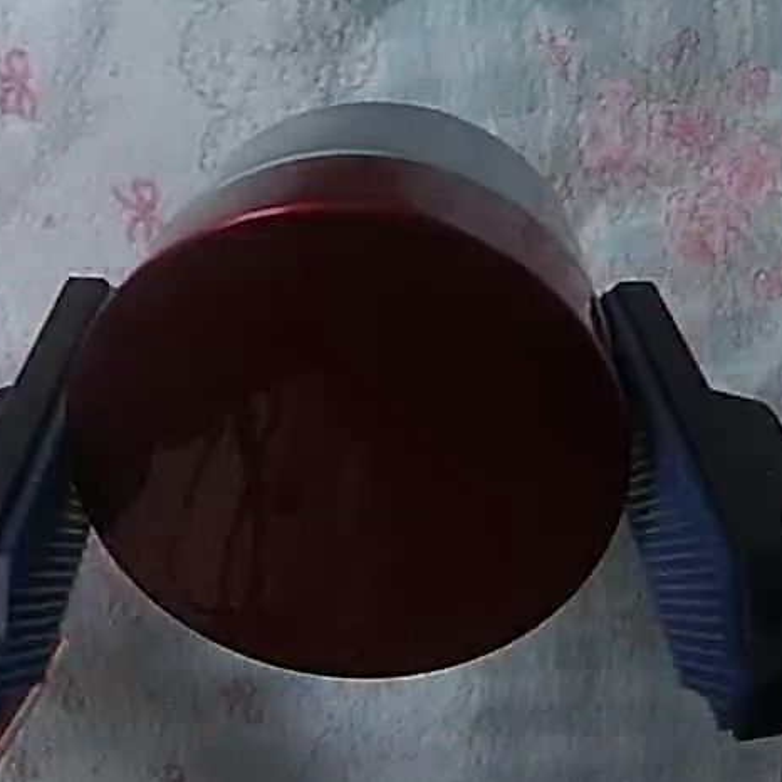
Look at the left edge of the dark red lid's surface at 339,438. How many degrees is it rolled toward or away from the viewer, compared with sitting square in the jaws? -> 7 degrees away.
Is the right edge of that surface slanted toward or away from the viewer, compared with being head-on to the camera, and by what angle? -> 9 degrees toward.
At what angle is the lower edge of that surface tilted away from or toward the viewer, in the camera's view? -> 30 degrees away.
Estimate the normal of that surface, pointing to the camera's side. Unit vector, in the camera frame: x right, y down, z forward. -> x=-0.08, y=0.46, z=-0.89
